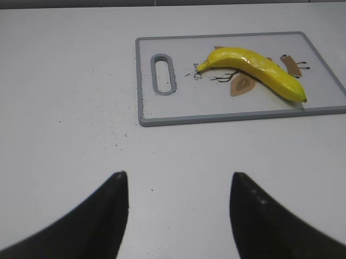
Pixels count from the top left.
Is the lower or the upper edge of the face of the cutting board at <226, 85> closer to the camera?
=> the lower edge
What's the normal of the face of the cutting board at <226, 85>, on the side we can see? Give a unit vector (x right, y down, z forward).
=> (0.00, -0.61, -0.79)
